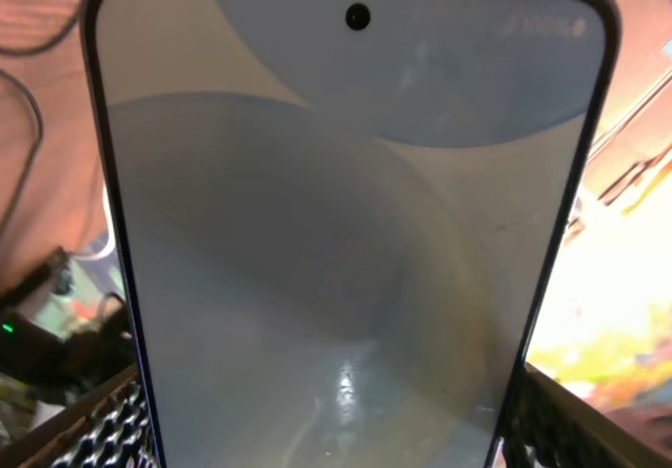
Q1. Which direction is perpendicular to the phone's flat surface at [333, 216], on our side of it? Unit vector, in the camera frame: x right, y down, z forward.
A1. [0.05, 0.35, -0.93]

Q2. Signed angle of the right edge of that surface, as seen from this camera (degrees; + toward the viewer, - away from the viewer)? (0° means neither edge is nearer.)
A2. -2

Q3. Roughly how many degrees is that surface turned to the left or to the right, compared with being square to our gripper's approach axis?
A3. 0°

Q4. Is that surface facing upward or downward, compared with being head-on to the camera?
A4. down

